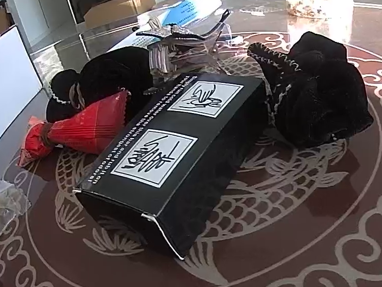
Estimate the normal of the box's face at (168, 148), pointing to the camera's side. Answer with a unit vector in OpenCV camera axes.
x=-0.25, y=-0.75, z=-0.62
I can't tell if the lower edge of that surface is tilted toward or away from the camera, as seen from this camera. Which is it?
Toward
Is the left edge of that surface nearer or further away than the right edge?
Further away
